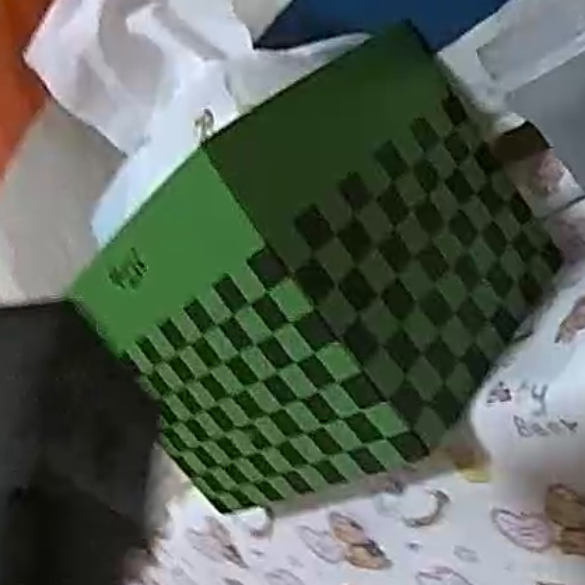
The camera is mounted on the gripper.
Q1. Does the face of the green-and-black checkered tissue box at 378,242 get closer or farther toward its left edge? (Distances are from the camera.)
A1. closer

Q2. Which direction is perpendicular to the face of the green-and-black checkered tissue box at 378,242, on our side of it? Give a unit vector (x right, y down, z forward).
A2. [0.52, -0.30, -0.80]

